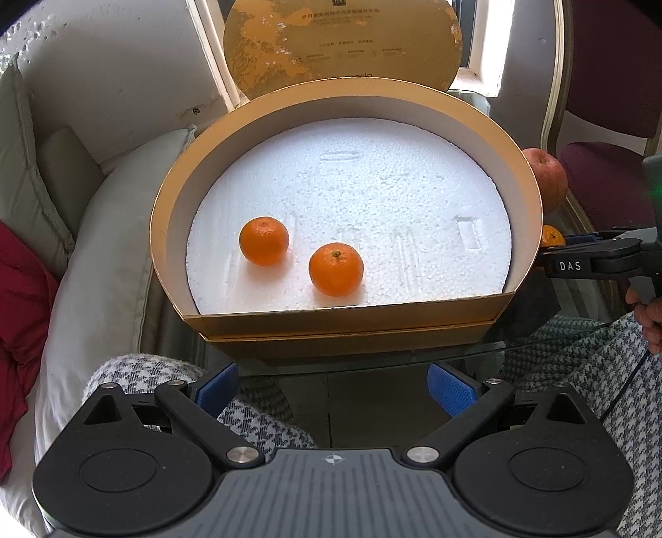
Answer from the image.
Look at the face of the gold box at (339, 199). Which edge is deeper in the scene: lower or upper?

the upper edge

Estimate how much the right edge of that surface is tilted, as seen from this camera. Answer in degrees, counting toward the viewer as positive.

7

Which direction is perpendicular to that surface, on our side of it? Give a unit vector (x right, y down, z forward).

(-0.12, -0.51, -0.85)

